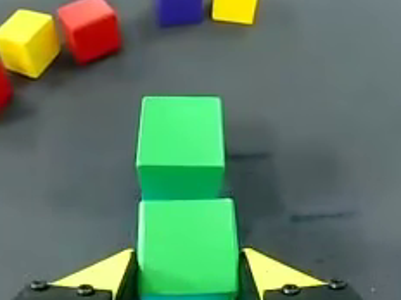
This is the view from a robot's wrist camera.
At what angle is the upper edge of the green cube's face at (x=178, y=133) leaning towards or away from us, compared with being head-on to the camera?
Away by 35 degrees.

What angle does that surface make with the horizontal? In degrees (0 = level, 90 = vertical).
0 degrees.

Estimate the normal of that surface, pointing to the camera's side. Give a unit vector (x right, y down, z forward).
[0.05, -0.53, -0.84]

